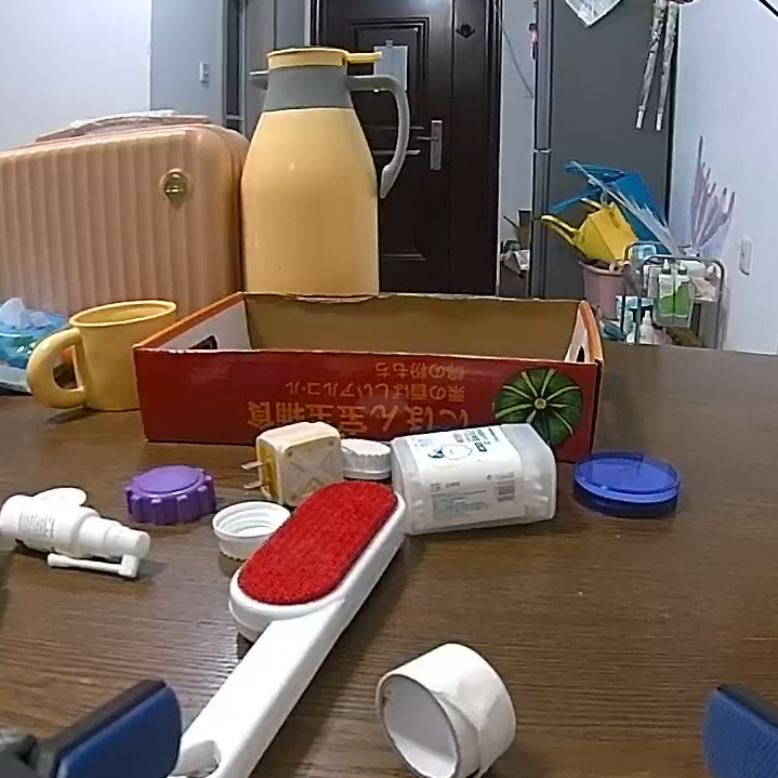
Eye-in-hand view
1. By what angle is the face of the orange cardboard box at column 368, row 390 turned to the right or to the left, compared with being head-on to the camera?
12 degrees left
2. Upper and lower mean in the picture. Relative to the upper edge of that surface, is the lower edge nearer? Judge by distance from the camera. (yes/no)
No
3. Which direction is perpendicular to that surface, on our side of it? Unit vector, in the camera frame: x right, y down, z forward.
x=-0.18, y=0.32, z=-0.93
